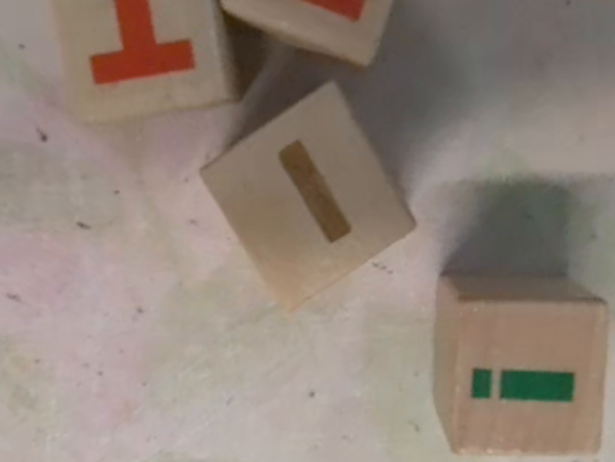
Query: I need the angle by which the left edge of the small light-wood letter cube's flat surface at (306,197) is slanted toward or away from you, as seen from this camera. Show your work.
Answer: Normal (right, down, forward): (-0.02, 0.11, -0.99)
Result: 1 degree away
